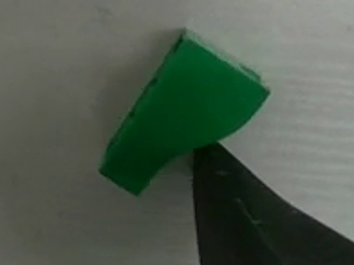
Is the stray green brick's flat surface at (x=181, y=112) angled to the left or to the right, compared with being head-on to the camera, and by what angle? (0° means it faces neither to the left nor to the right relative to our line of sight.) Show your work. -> Normal (right, down, forward): [0.00, 0.35, -0.94]
Result: 0°
